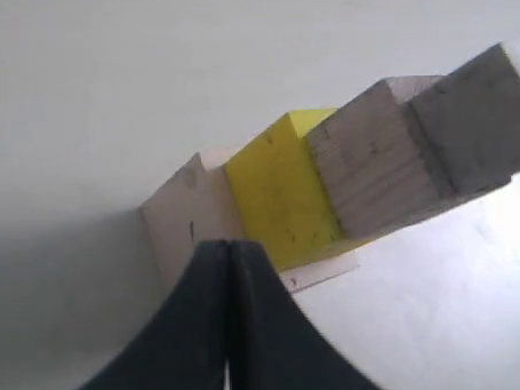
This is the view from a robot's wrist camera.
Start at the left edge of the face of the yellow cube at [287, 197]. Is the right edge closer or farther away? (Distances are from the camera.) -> closer
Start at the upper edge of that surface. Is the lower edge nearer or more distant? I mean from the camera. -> more distant
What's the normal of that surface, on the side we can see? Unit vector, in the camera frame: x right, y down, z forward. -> (-0.79, 0.14, -0.60)
